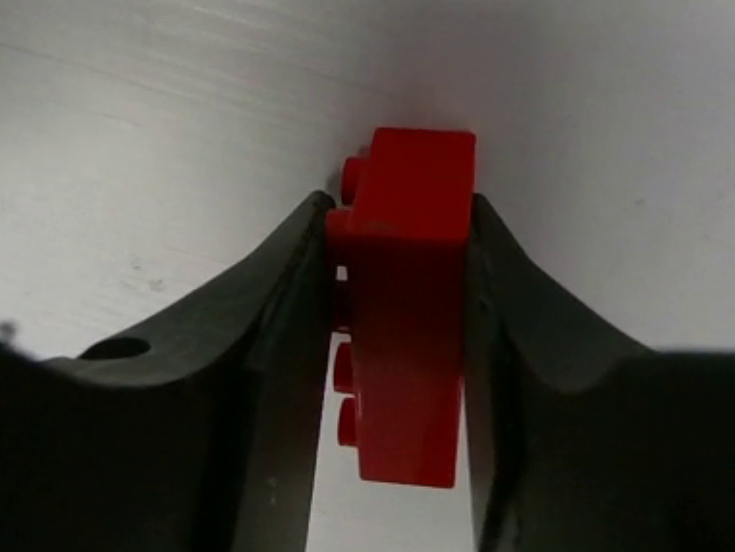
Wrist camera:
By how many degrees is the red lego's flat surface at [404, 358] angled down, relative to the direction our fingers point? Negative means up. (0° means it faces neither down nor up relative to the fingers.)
-20
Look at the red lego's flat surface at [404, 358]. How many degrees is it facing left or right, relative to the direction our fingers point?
4° left
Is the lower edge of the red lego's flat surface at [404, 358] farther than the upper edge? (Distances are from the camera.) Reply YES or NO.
YES
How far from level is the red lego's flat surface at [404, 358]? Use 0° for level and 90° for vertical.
2°
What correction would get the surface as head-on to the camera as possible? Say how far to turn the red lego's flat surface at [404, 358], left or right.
Turn it 9° right
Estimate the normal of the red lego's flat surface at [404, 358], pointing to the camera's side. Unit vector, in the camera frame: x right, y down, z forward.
[-0.14, 0.67, -0.73]
